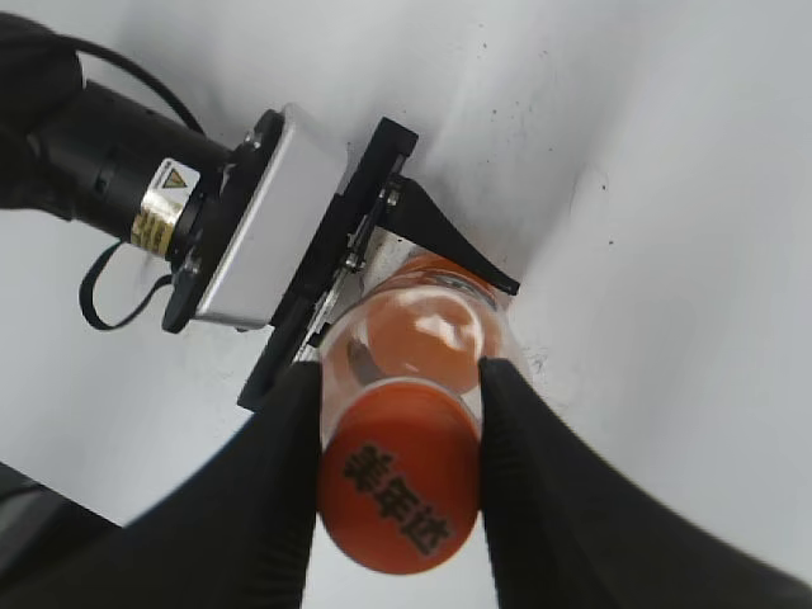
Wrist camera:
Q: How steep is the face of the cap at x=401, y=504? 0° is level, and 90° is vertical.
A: 14 deg
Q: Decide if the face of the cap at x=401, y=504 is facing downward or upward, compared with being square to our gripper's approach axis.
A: Up
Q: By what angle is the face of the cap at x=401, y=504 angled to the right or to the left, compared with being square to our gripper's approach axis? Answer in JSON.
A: {"direction": "right", "degrees": 2}
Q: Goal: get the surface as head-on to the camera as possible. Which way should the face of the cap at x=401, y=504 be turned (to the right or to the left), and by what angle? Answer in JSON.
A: {"turn": "left", "degrees": 3}
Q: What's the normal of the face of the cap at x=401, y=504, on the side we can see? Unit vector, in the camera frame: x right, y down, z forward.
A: (0.05, -0.02, -1.00)
